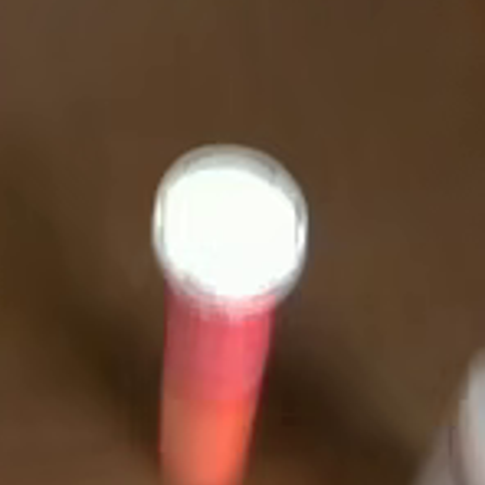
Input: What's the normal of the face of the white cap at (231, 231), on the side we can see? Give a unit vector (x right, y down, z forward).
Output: x=0.14, y=-0.42, z=-0.90
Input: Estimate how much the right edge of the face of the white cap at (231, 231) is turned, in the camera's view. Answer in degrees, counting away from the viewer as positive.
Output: 8
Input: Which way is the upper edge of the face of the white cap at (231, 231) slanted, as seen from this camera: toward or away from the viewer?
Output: away
